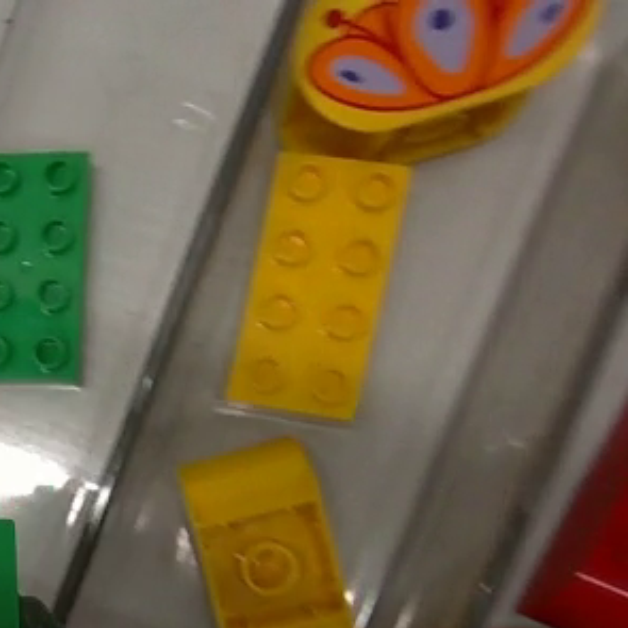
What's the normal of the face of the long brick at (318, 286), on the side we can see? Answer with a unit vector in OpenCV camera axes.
[0.19, -0.20, -0.96]
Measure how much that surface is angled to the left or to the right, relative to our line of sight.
11 degrees right
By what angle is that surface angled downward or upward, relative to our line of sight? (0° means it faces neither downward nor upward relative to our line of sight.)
13 degrees up
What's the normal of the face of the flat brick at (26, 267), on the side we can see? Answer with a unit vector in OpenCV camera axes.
[0.16, -0.18, -0.97]
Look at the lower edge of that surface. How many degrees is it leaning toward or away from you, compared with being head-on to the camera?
14 degrees toward
